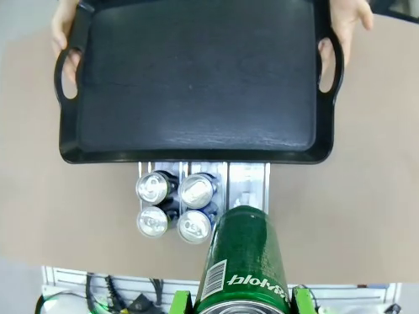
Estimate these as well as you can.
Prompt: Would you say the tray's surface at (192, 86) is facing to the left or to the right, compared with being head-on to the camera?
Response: left

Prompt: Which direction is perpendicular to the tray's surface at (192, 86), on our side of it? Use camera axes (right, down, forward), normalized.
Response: x=-0.14, y=-0.02, z=-0.99

